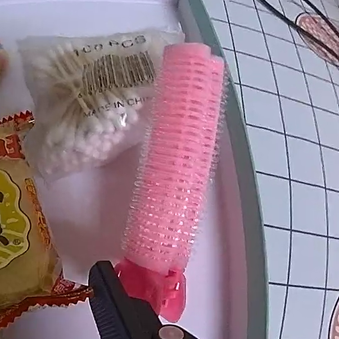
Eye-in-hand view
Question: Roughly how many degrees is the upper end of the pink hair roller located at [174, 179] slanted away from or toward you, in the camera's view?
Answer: Away by 5°

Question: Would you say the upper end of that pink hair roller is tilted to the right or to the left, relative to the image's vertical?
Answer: Right

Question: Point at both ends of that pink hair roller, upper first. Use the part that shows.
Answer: [193, 42] and [138, 314]

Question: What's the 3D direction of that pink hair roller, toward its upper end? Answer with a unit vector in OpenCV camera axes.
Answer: (0.20, -0.97, 0.10)

